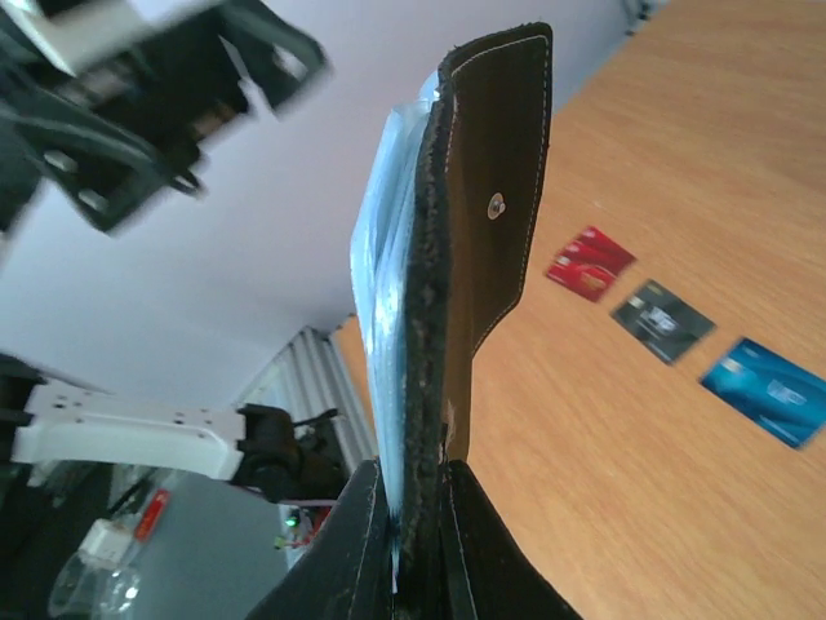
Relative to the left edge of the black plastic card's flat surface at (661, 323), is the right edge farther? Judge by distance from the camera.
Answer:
no
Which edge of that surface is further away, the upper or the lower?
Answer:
upper
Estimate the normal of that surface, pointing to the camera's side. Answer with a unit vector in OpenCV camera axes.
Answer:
[-0.63, -0.50, -0.60]
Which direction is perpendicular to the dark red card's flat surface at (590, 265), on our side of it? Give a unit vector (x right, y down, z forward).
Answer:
[-0.62, -0.50, -0.60]
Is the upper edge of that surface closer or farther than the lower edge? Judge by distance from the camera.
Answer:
farther
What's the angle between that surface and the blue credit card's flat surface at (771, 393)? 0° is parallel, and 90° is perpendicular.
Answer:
0°
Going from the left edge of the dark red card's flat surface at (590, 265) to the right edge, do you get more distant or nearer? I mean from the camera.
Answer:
nearer
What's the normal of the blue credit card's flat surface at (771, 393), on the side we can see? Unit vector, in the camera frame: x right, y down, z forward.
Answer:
[-0.62, -0.49, -0.61]
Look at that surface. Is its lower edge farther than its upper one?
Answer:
no
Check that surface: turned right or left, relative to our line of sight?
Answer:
left
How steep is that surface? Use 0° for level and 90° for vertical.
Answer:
0°
